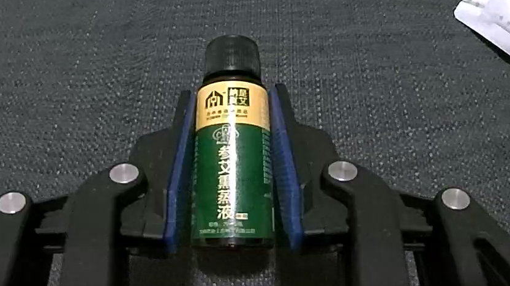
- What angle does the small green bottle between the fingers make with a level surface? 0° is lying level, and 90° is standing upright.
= 7°.
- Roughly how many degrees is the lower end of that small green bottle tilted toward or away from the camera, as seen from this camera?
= 19° toward the camera.
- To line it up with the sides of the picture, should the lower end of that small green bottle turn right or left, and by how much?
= 0°.
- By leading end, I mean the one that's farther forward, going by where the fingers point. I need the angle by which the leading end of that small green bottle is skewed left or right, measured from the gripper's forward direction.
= 0°.
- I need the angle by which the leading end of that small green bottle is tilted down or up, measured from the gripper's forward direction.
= 36° up.
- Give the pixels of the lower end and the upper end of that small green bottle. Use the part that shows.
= (233, 247) and (232, 36)
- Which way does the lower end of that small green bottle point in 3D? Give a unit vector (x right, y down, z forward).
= x=0.03, y=0.95, z=-0.30
